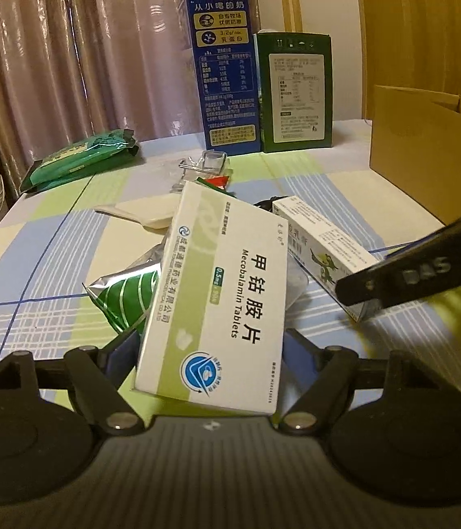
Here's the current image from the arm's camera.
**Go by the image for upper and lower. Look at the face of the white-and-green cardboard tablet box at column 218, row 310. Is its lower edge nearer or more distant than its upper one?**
Nearer.

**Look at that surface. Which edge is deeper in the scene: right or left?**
Right.

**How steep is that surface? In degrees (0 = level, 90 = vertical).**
34 degrees.

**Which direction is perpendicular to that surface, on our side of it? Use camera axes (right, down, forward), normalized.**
(0.36, -0.42, -0.83)

